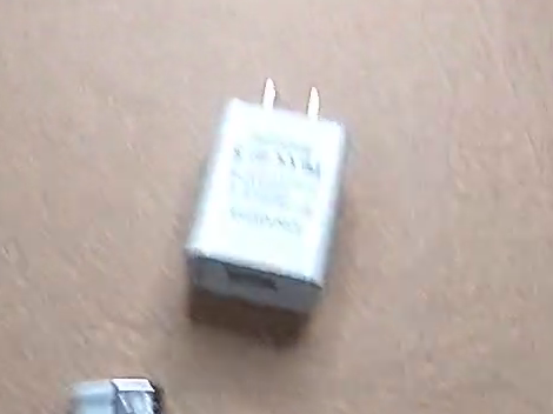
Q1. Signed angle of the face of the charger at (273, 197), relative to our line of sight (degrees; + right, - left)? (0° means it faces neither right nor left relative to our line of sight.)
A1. 5

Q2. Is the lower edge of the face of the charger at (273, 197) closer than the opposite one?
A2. yes

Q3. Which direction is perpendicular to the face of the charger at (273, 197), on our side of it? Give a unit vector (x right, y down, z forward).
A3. (0.08, -0.49, -0.87)

